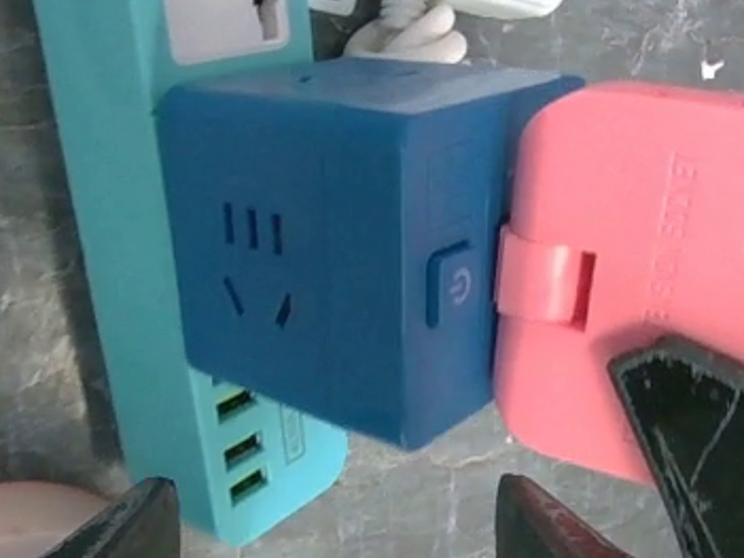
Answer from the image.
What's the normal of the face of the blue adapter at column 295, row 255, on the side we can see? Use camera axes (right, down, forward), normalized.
x=-0.55, y=0.25, z=-0.80
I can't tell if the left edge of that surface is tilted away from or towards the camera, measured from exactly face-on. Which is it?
away
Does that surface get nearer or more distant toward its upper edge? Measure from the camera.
nearer
